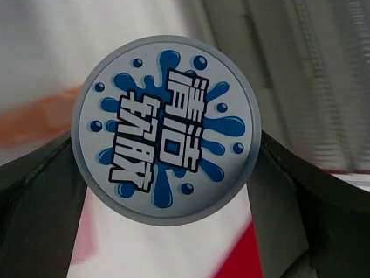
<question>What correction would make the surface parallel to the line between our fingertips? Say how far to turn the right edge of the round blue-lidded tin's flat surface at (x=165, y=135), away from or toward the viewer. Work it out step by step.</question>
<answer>Normal (right, down, forward): [0.11, -0.04, -0.99]
Line between the fingertips: [1.00, 0.01, 0.01]
Result: Turn it toward the viewer by 6°.</answer>
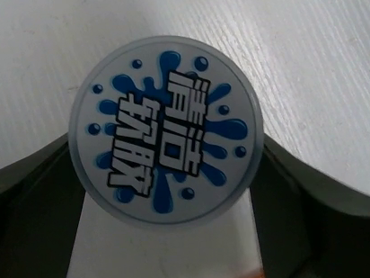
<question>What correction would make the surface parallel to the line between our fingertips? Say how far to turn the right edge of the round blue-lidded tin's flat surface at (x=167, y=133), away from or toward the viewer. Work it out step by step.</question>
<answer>Normal (right, down, forward): [-0.01, 0.05, -1.00]
Line between the fingertips: [1.00, 0.01, 0.00]
Result: Turn it away from the viewer by 1°.</answer>
